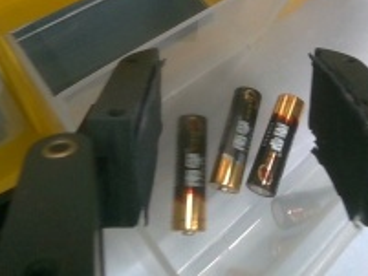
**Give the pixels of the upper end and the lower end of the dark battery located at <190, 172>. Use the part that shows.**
<193, 115> and <188, 233>

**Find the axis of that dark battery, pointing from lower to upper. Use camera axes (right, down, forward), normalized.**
(0.05, -0.96, 0.28)

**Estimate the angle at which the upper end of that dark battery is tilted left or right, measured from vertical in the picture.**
3 degrees right.

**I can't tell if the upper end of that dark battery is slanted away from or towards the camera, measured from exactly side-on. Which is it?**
Away from the camera.

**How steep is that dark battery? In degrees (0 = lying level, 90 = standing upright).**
1 degree.

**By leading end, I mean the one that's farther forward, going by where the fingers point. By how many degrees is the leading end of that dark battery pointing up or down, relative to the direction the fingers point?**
44 degrees up.

